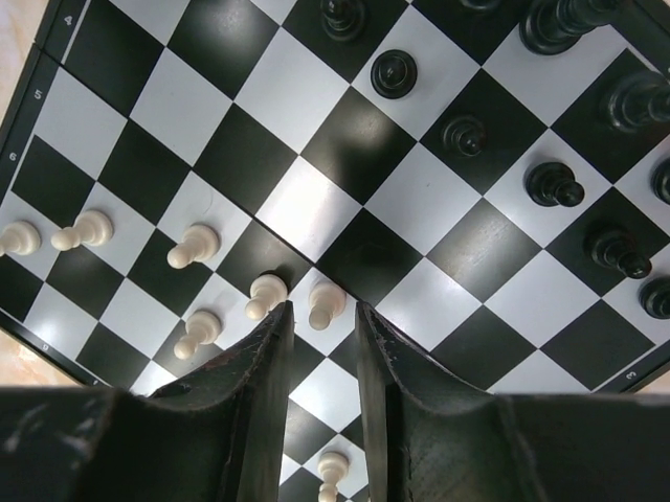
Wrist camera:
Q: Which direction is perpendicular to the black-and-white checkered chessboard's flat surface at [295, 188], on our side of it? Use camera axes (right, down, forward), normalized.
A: (-0.15, 0.34, -0.93)
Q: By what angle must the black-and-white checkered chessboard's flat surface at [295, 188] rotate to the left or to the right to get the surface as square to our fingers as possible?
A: Turn it to the right by 11 degrees
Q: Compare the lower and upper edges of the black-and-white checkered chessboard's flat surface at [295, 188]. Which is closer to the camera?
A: The upper edge
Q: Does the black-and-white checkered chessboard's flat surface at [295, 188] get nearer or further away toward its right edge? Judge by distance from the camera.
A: Nearer
